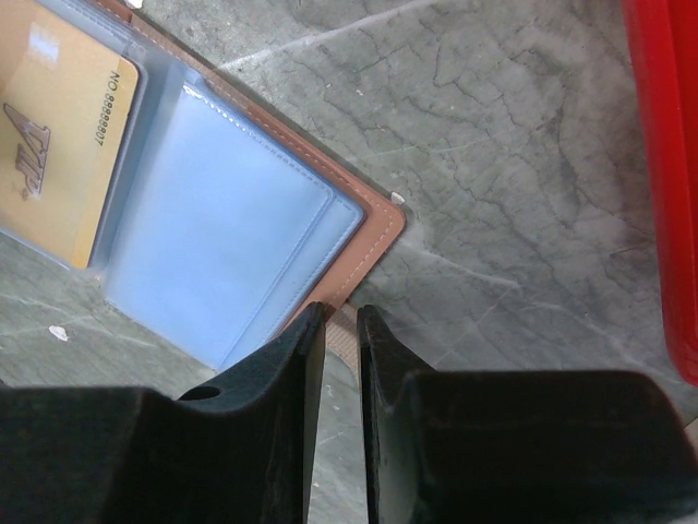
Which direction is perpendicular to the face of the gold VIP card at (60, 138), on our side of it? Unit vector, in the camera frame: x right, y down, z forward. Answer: [-0.22, 0.47, -0.85]
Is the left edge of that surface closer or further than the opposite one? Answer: further
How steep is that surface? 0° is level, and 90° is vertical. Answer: 3°
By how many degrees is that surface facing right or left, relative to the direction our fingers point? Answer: left by 13°
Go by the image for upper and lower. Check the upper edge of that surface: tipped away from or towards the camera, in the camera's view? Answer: towards
